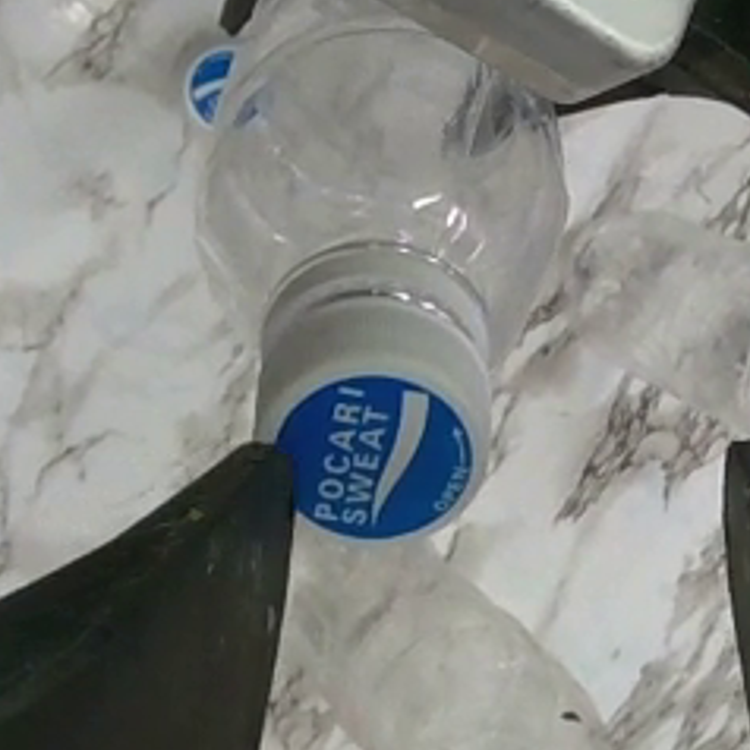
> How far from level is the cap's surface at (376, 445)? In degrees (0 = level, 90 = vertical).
25 degrees
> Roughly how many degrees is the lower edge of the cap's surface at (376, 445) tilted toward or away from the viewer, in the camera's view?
away from the viewer by 33 degrees
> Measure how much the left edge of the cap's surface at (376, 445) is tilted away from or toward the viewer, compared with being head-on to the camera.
toward the viewer by 1 degree
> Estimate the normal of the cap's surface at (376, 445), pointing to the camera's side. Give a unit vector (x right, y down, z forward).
x=0.01, y=0.49, z=-0.87
